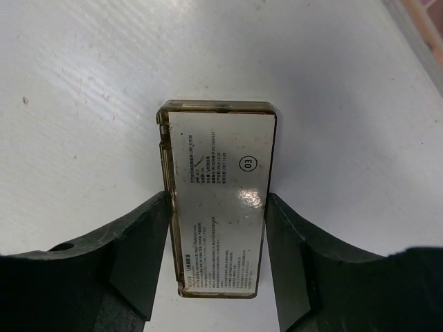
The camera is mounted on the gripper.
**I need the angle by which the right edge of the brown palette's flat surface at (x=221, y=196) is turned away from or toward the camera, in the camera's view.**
2 degrees toward the camera

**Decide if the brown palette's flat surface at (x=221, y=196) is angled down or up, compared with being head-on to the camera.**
down

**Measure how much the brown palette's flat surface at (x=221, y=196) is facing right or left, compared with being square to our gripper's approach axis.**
0 degrees

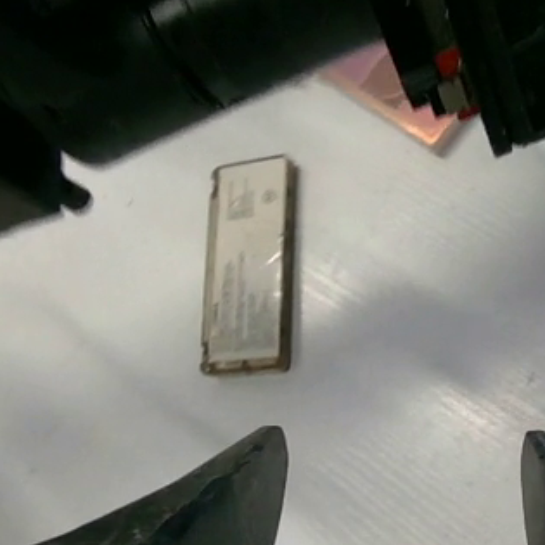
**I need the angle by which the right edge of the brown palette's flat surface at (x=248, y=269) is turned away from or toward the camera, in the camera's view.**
34 degrees toward the camera

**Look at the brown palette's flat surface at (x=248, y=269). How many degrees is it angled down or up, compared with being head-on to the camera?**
22 degrees up

